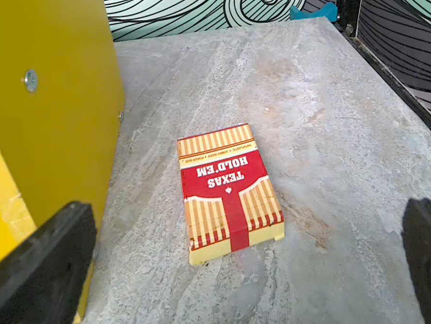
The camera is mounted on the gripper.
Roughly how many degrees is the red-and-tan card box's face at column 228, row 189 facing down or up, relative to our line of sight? 37° up
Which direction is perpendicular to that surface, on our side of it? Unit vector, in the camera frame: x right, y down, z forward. x=-0.06, y=-0.66, z=-0.75
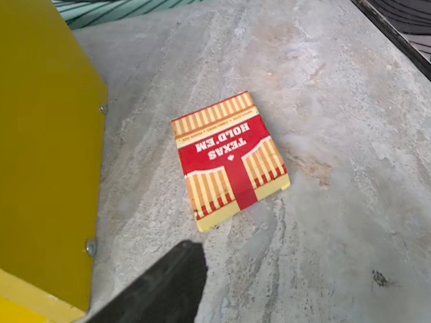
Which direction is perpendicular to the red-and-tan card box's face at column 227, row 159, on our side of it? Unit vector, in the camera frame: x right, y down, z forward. x=-0.25, y=-0.59, z=-0.77
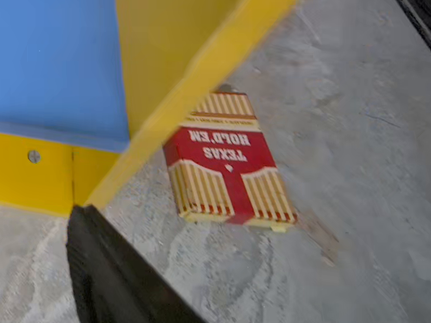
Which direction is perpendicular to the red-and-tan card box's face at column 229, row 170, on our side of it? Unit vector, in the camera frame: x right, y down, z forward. x=0.45, y=-0.35, z=-0.82
